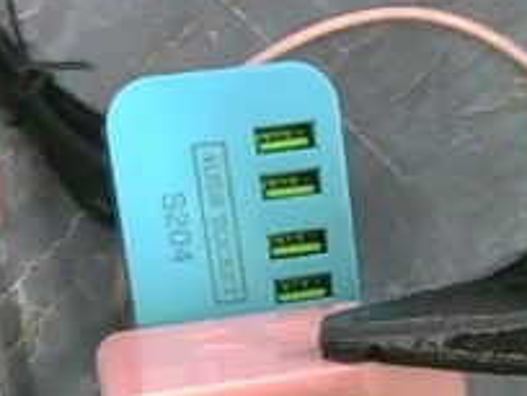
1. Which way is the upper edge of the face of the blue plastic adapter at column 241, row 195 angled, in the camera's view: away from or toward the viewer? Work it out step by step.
Normal (right, down, forward): x=0.05, y=-0.22, z=-0.97
Result: Away.
